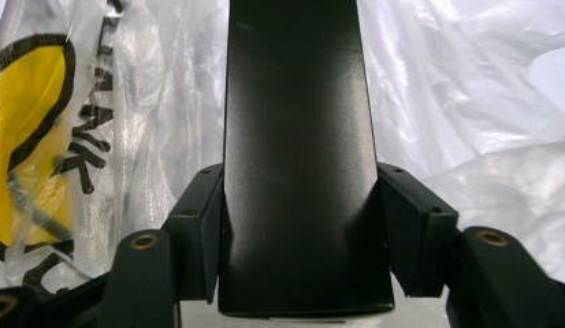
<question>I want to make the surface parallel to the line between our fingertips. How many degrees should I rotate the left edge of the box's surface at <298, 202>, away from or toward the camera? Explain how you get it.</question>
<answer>Normal (right, down, forward): (0.04, -0.34, -0.94)
Line between the fingertips: (1.00, 0.01, 0.03)
Result: 0 degrees</answer>
